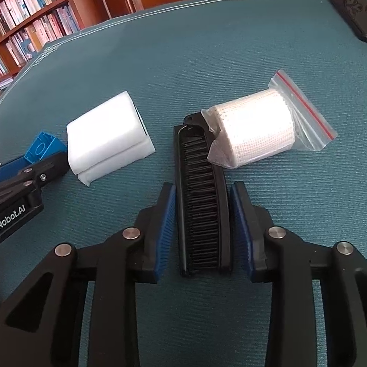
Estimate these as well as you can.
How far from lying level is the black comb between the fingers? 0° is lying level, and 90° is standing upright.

4 degrees

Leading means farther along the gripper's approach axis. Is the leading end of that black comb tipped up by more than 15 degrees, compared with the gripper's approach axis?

yes

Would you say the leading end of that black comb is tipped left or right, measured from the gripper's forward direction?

left

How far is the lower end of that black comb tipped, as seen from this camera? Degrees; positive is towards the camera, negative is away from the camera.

26

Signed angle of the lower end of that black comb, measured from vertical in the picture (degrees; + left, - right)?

-8

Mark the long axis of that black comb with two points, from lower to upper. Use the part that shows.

(212, 275) and (188, 114)

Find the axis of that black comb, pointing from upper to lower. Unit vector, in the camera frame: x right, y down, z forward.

x=0.10, y=0.89, z=-0.44

